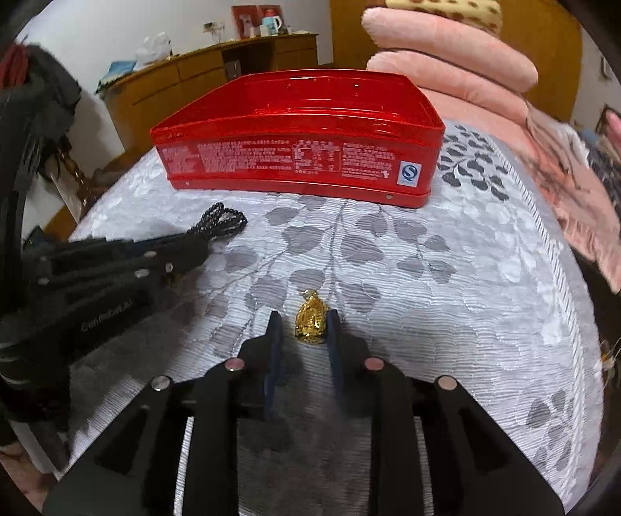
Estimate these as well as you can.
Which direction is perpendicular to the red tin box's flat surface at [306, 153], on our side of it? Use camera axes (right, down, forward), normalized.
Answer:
(-0.21, 0.77, -0.60)
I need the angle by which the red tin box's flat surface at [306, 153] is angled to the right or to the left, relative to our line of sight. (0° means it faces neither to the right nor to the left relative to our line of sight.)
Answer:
15 degrees to the left
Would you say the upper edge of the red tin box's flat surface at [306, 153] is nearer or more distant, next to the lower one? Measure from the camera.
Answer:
nearer
